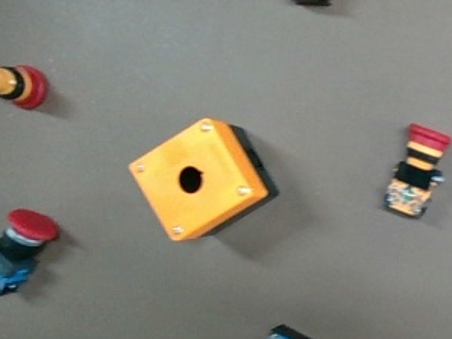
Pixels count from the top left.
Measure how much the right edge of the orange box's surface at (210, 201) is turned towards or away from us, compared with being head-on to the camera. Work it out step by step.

Normal (right, down, forward): (-0.43, -0.02, -0.90)
Result: 27° towards us.

